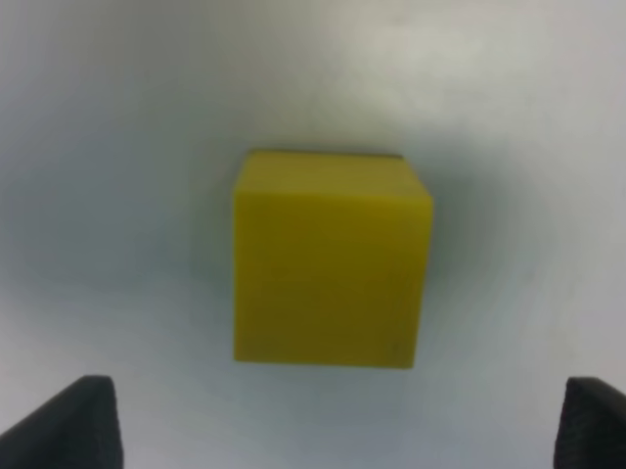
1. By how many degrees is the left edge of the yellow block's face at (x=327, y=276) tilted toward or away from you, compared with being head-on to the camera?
toward me by 5 deg
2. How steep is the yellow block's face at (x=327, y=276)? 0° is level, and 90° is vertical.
3 deg
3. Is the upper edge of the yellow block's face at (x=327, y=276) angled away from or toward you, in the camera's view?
toward me
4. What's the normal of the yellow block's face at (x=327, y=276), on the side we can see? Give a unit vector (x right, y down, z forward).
(0.05, 0.36, -0.93)
